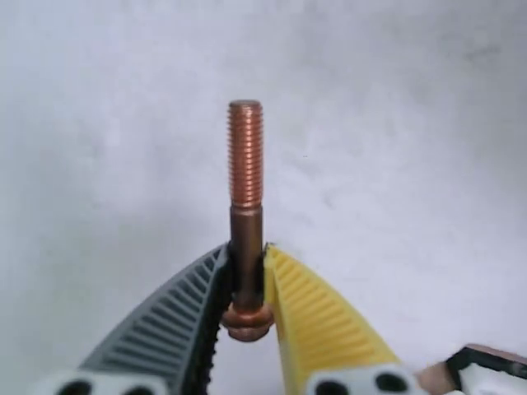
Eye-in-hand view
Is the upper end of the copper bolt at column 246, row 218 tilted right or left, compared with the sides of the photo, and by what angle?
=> 1 deg left
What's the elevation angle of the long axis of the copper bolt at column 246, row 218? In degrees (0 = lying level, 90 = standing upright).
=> 6 deg
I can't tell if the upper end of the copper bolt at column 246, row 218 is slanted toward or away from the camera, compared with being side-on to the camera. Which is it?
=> Toward
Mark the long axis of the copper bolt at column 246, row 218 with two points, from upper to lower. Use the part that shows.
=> column 243, row 100 and column 249, row 341
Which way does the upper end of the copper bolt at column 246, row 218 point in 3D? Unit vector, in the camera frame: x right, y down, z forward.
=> [0.00, -0.93, -0.37]
